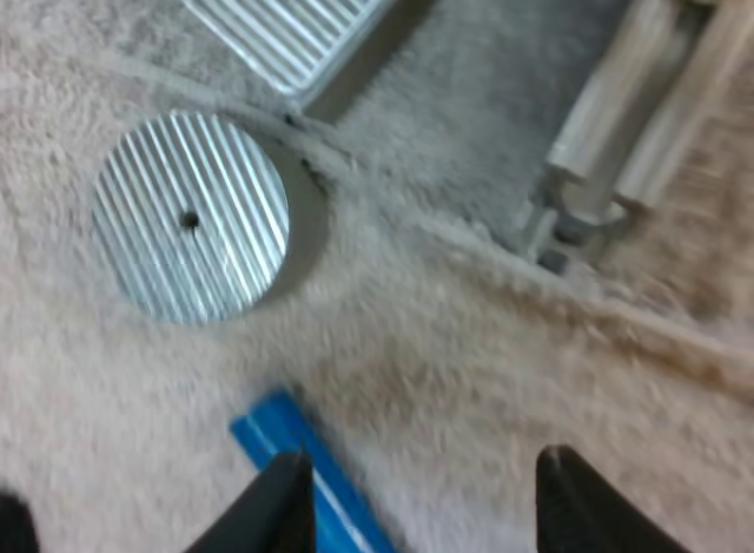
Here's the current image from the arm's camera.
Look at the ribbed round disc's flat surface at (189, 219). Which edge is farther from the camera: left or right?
Left
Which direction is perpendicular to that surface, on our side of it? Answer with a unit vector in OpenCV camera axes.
[-0.21, 0.11, -0.97]
